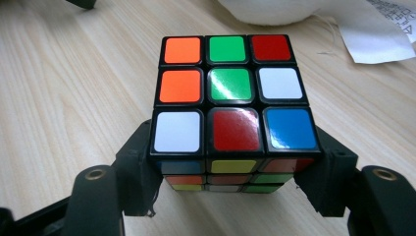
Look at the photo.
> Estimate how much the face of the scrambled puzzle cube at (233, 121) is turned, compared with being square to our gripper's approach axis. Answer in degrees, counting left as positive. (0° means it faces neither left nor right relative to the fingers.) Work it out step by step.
Normal (right, down, forward): x=-0.02, y=-0.45, z=-0.89
Fingers: x=-0.01, y=-0.31, z=0.95
Result: 3
